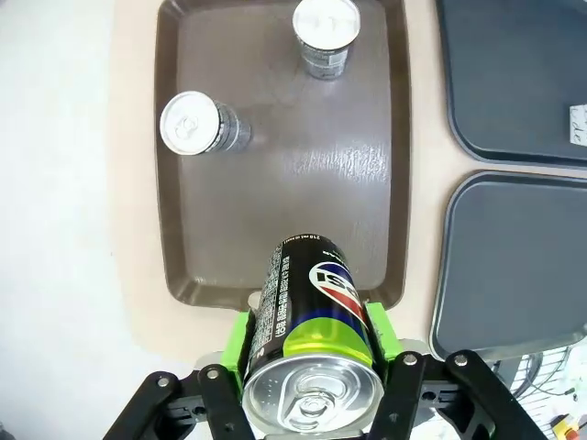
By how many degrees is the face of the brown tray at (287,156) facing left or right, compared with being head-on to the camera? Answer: Left by 6°.
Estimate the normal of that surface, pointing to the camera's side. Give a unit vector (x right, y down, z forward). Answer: x=-0.08, y=0.21, z=-0.97
